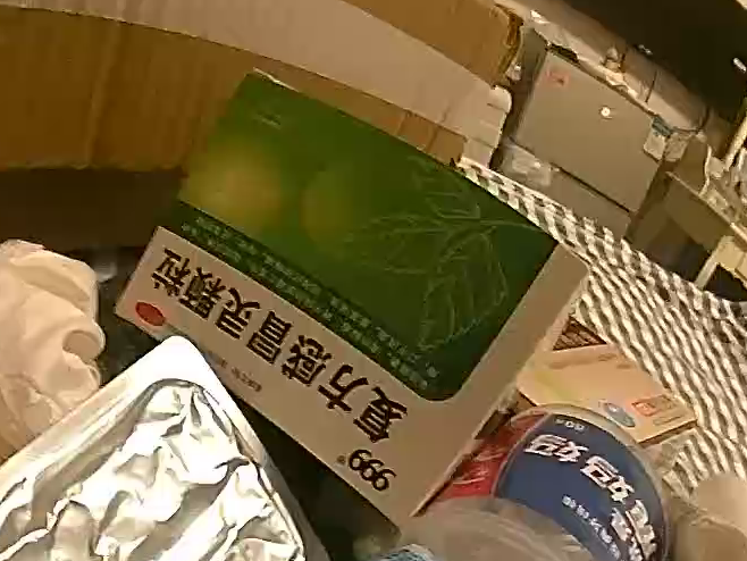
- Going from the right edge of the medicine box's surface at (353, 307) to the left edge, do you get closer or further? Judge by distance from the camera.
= further
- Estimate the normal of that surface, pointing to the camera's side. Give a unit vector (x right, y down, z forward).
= (-0.21, -0.10, -0.97)
